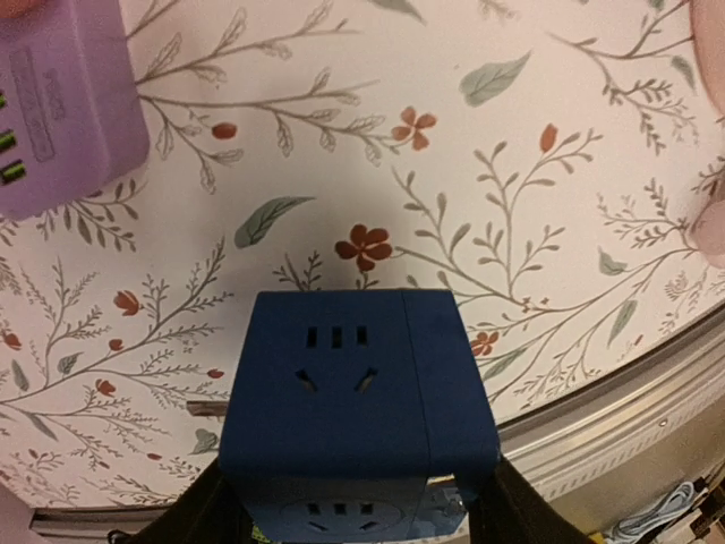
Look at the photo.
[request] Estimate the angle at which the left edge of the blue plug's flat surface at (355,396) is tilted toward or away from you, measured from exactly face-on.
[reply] Away from me by 2°
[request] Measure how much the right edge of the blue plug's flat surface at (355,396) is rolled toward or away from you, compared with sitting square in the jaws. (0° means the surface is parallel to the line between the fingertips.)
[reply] Toward me by 1°
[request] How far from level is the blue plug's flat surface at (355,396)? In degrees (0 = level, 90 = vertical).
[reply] 83°
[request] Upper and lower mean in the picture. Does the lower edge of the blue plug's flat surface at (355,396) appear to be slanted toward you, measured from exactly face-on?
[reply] Yes
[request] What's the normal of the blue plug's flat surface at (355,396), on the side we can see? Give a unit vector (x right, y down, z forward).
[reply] (-0.02, -0.82, -0.58)
